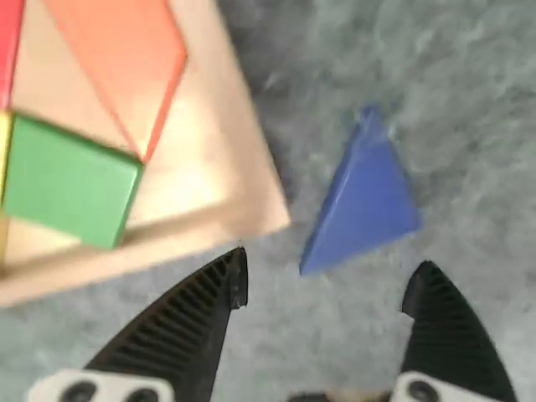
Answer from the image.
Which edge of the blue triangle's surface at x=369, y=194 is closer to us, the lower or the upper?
upper

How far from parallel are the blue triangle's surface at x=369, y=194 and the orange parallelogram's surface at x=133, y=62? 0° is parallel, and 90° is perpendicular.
5°

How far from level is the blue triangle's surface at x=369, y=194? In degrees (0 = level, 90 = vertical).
4°

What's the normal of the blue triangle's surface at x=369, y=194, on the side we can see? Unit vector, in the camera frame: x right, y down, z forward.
[0.05, 0.53, -0.85]

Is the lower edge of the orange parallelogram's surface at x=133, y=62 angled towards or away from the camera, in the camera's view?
away

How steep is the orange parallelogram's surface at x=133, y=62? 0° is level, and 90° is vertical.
3°

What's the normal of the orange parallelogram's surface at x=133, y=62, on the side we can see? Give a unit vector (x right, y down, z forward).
[0.05, 0.60, -0.80]

